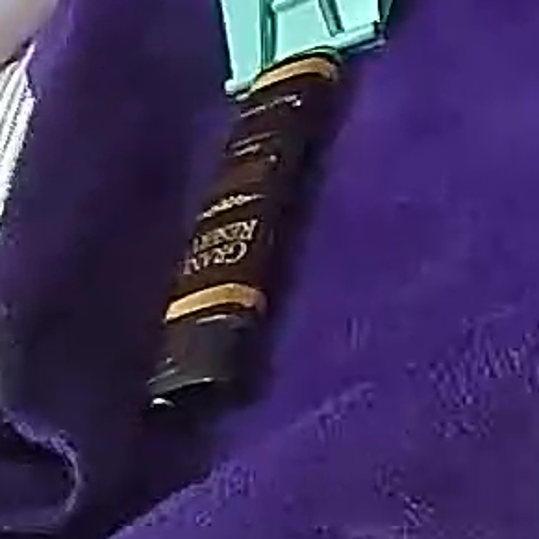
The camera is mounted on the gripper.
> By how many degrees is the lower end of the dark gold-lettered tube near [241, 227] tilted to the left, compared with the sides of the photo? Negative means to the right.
18
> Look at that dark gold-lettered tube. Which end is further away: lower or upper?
the upper end
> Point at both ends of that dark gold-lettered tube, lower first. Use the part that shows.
[188, 414] and [310, 45]
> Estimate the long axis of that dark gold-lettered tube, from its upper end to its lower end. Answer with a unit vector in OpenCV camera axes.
x=-0.23, y=0.79, z=-0.57
